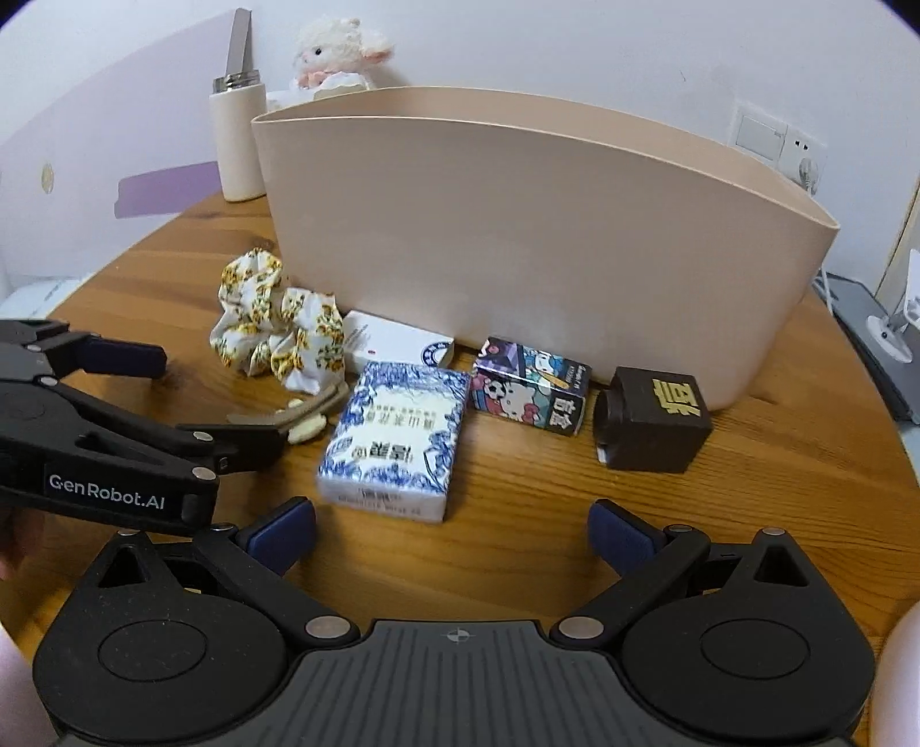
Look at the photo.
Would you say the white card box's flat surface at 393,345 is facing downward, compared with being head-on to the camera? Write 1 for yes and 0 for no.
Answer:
0
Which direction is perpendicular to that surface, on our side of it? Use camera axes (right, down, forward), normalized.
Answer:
(0.05, -0.73, -0.68)
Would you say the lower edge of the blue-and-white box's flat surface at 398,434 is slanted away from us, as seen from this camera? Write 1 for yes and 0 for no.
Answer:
0
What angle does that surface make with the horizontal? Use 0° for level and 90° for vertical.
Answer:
2 deg
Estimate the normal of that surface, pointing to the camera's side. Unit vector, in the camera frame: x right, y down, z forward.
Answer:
(0.01, -0.73, -0.68)
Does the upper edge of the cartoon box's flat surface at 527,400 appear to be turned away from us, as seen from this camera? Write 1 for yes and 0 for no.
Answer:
0
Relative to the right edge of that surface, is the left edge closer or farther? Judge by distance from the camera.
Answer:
farther
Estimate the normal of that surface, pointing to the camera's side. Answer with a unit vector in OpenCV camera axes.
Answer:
(-0.35, 0.52, -0.78)
